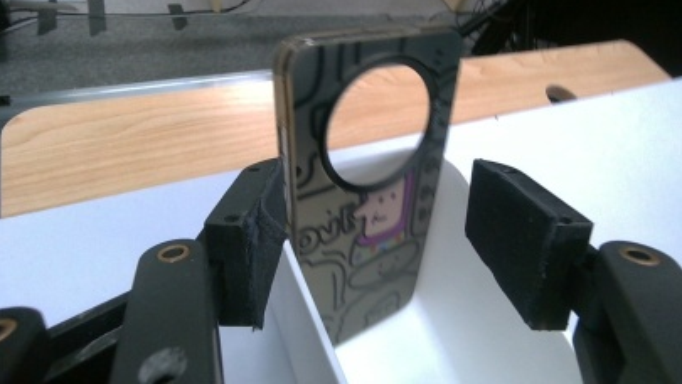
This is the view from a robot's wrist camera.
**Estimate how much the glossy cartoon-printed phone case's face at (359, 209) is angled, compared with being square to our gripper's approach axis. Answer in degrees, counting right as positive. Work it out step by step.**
Normal (right, down, forward): [0.53, 0.48, -0.69]
Fingers: [0.00, -0.34, 0.94]
Result: 33

